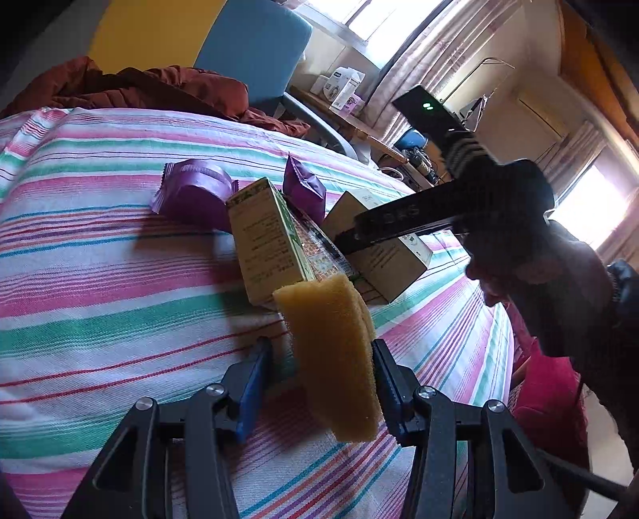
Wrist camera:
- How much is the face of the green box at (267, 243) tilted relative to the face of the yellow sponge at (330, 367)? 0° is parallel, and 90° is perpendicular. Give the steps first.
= Normal (right, down, forward): (-0.20, -0.30, -0.93)
Other normal: (-0.23, -0.06, -0.97)
Result: 14 deg
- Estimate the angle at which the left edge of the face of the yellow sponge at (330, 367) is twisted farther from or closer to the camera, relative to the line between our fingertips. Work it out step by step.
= Normal (right, down, forward): (-0.23, -0.06, -0.97)
Line between the fingertips: (1.00, 0.01, 0.02)
Result: 14 deg farther
